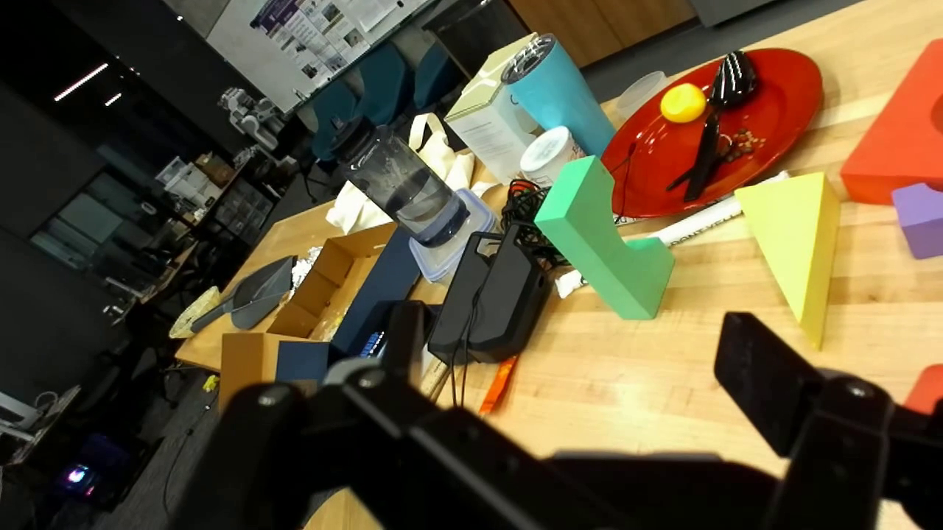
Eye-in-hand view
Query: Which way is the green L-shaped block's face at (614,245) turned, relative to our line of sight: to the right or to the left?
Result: Right.
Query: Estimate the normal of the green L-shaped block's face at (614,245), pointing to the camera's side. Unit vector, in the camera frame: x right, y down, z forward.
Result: (0.61, -0.06, -0.79)
